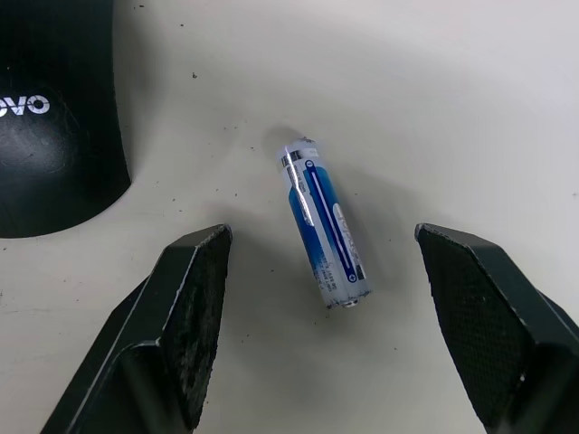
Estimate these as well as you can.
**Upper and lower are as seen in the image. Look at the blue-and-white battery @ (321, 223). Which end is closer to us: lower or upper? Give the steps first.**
Ends: lower (349, 307); upper (294, 141)
Axis, upper to lower (right, down, forward): [0.28, 0.92, -0.25]
Result: the lower end

